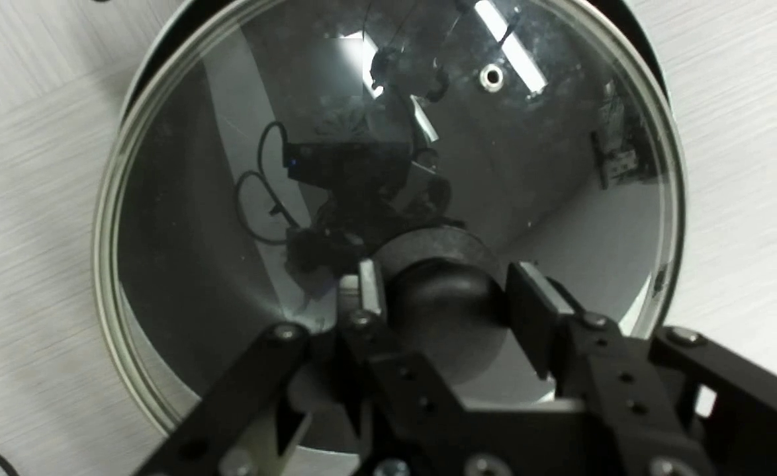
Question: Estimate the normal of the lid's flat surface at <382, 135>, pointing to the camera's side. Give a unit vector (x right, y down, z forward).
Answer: (0.12, 0.22, -0.97)

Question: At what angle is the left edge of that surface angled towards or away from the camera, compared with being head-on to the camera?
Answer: 6° towards the camera

